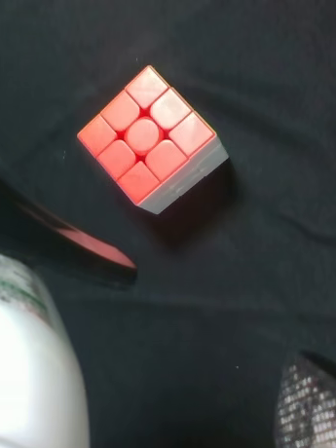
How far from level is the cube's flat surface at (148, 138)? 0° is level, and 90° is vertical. 0°
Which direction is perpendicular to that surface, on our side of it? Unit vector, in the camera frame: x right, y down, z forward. [-0.18, -0.07, -0.98]
